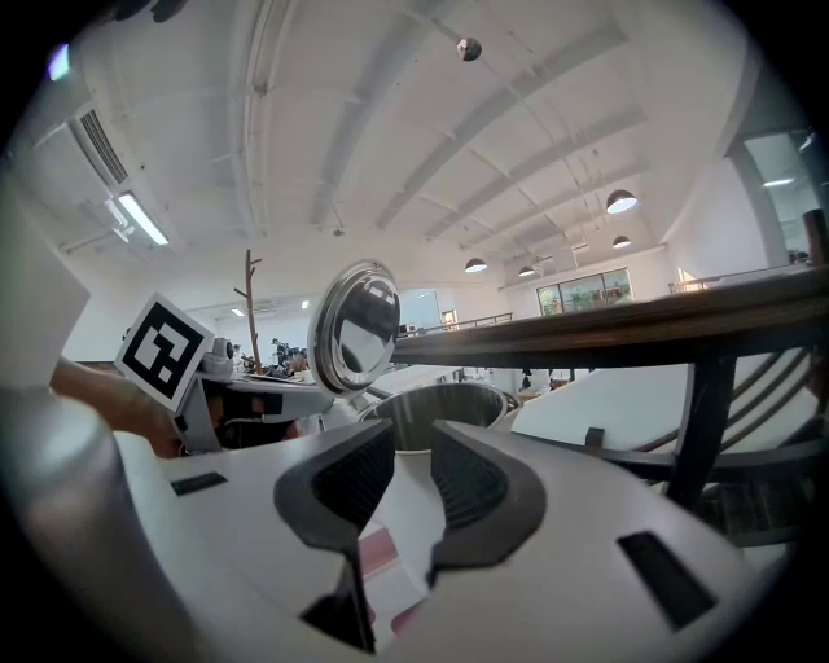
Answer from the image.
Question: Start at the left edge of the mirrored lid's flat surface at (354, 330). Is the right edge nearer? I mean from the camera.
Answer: No.

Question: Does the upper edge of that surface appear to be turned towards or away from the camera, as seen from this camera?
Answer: Towards the camera.

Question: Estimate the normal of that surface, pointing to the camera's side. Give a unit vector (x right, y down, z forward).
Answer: [0.91, 0.22, -0.36]

